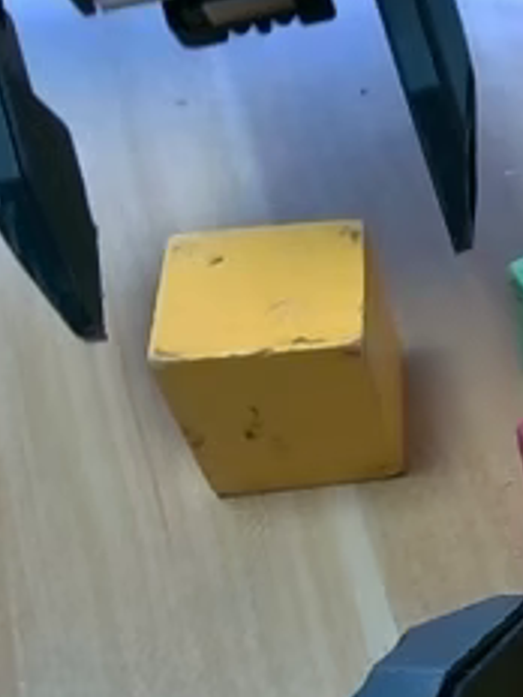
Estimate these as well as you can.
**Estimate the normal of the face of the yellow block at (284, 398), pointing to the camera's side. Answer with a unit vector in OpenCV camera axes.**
[-0.13, 0.62, -0.77]

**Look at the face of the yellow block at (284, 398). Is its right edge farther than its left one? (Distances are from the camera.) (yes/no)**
No

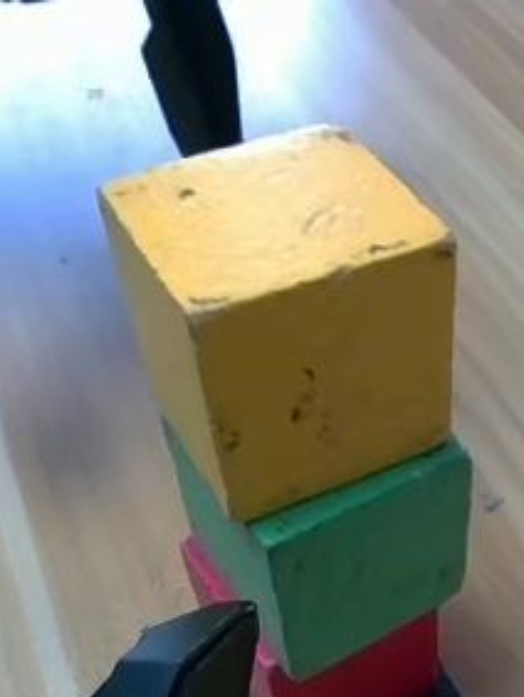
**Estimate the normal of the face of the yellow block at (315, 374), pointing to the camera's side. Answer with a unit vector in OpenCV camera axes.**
[0.38, 0.49, -0.78]

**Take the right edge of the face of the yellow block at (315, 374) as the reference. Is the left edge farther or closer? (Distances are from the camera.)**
Closer

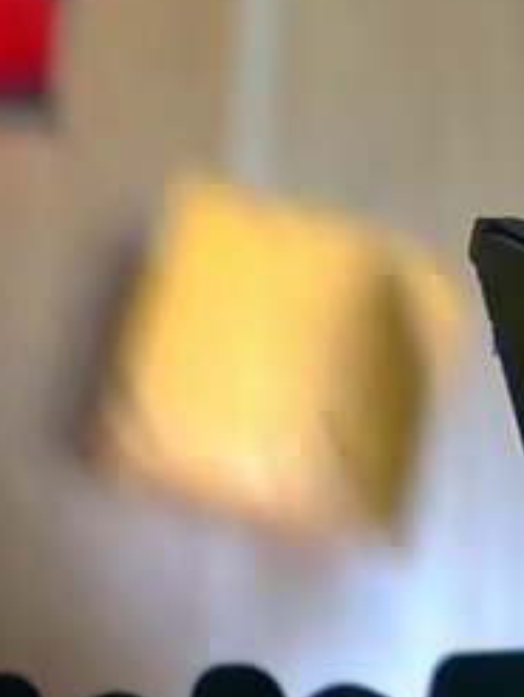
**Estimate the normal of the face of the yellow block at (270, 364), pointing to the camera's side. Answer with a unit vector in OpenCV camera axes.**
[0.18, -0.17, -0.97]

